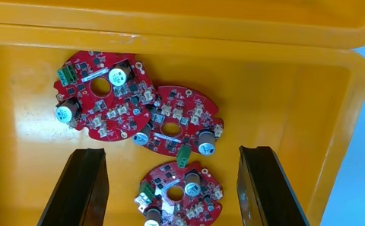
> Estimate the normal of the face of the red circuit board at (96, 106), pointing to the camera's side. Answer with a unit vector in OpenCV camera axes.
x=-0.14, y=0.40, z=-0.91
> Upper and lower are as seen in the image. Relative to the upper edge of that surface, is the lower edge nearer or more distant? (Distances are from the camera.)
More distant
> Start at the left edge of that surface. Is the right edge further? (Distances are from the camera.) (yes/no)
No
